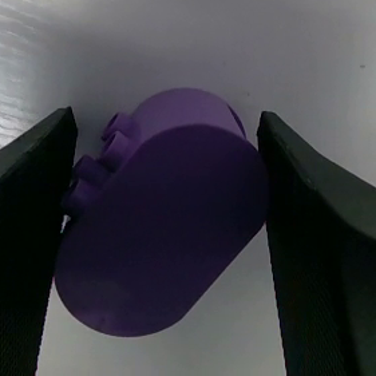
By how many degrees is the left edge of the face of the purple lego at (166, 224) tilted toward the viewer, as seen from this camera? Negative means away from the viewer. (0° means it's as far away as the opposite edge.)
5
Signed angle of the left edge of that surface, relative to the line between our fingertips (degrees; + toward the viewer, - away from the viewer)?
7
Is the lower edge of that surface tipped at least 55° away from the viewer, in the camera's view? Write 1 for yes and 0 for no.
0
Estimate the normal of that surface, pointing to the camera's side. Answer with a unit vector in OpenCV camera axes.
x=0.11, y=0.55, z=-0.83
